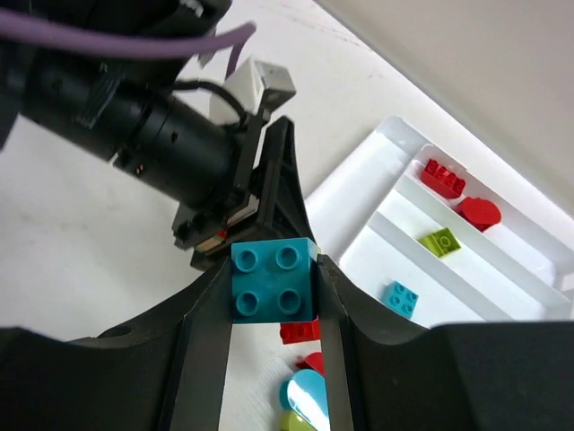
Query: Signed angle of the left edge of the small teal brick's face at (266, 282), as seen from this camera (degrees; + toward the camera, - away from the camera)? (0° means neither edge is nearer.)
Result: -13
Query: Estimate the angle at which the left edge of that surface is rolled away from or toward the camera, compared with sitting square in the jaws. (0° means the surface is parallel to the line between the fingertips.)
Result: 9 degrees away from the camera
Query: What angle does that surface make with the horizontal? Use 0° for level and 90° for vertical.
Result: 31 degrees
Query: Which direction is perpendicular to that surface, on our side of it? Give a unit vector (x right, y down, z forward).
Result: x=-0.17, y=-0.18, z=-0.97
